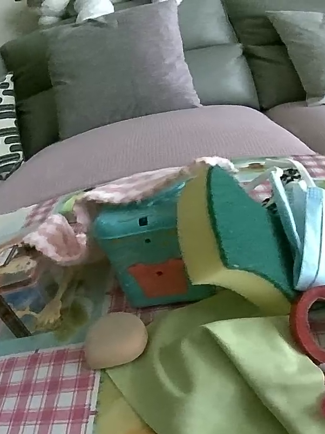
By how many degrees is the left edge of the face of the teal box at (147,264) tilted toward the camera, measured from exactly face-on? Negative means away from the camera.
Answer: -8
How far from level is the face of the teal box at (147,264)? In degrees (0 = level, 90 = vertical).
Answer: 83 degrees.
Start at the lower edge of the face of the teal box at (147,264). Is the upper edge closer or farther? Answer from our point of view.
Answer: Closer.
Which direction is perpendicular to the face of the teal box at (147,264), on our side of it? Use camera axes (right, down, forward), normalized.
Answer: x=-0.07, y=0.57, z=-0.82
